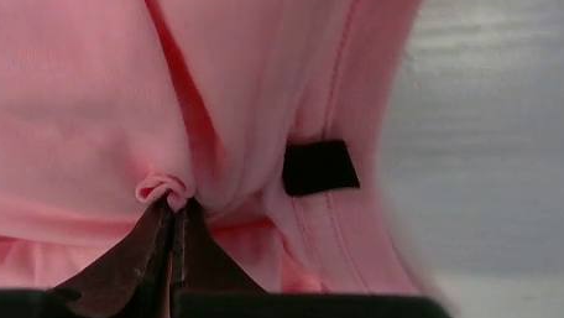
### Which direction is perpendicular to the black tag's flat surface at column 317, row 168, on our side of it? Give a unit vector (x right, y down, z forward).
[-0.05, 0.51, -0.86]

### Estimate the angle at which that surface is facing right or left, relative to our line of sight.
0 degrees

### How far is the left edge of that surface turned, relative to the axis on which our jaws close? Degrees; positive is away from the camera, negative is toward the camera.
11

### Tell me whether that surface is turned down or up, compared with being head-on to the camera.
down

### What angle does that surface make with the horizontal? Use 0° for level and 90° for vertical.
9 degrees

